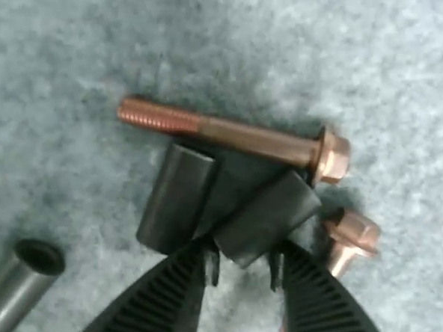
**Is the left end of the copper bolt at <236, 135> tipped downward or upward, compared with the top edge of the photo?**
Up

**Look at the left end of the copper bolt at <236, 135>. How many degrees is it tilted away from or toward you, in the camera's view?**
Away by 4 degrees

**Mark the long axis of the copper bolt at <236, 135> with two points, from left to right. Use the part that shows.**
<117, 106> and <349, 162>

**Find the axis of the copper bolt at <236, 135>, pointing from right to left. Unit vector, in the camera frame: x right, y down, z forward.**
x=-0.97, y=-0.23, z=0.09

